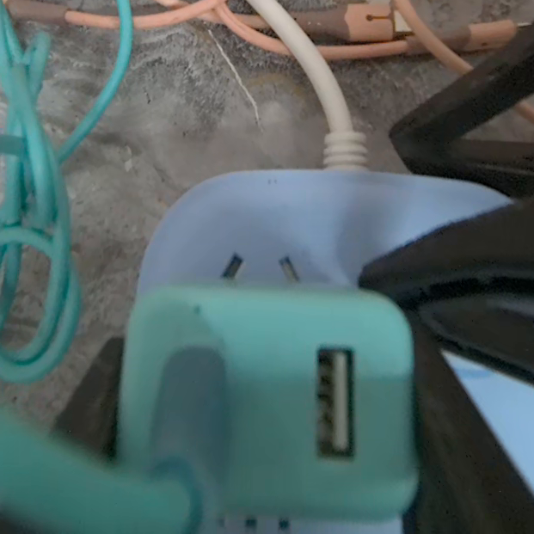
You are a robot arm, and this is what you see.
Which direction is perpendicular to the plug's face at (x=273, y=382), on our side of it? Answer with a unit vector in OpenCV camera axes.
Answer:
(0.08, 0.01, -1.00)
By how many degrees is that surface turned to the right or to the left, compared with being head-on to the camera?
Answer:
right by 5°
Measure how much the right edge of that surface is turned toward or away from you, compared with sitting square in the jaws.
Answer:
away by 4°
